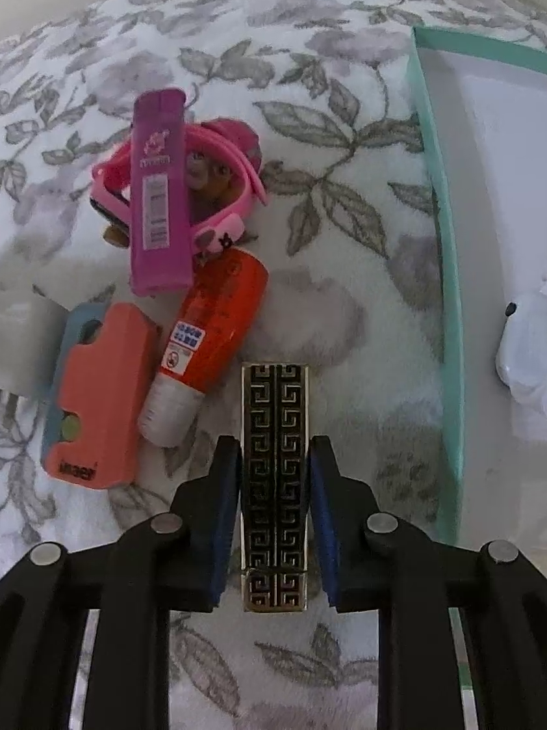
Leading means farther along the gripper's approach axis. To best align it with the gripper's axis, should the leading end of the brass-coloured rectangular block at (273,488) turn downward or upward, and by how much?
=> turn it down by 62 degrees
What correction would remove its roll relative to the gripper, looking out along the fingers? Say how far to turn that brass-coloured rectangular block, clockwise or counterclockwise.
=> turn it CW by 2 degrees
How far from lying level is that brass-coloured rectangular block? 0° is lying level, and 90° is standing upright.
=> 5 degrees
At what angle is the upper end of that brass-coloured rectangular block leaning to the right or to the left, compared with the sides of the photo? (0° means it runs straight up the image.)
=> left by 2 degrees
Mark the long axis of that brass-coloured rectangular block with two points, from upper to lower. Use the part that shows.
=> (269,363) and (277,611)
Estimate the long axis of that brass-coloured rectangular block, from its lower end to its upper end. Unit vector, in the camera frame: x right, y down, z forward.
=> (-0.03, -0.99, 0.16)
